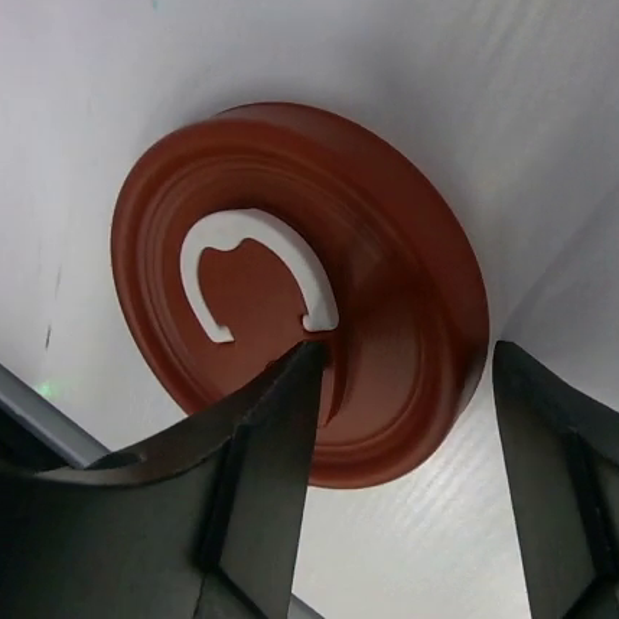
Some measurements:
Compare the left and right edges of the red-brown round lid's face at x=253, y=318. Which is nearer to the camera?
right
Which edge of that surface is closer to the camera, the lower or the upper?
upper
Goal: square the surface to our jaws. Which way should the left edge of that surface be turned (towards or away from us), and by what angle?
turn it towards us by 23°
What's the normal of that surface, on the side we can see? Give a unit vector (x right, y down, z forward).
(-0.52, 0.44, -0.73)
